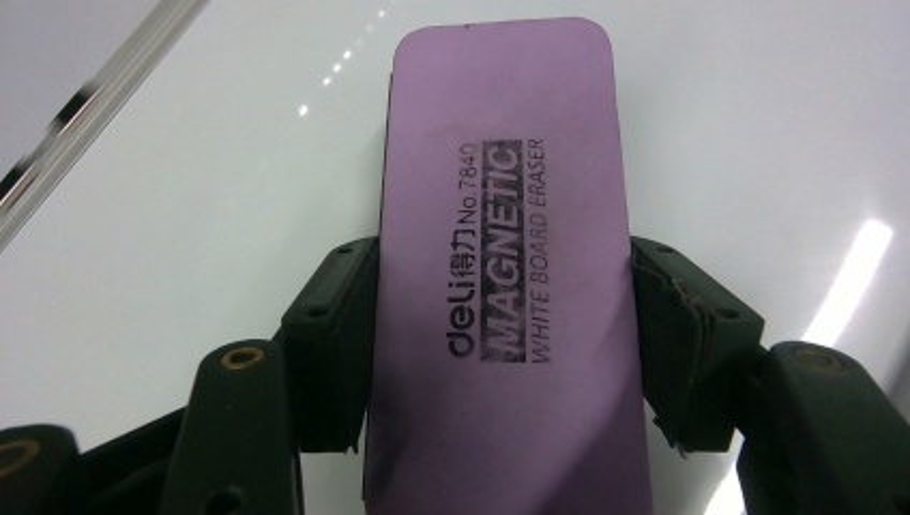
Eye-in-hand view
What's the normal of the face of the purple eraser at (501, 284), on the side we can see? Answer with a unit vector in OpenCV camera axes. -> (-0.09, -0.28, -0.96)
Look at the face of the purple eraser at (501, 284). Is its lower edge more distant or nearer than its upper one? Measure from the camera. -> Nearer.
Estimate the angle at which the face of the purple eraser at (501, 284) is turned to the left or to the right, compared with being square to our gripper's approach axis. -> To the left by 6°.
